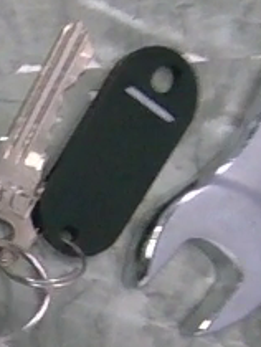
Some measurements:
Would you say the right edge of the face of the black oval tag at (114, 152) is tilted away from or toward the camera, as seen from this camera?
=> Away.
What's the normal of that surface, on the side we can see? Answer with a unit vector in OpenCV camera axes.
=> (0.56, -0.02, -0.83)
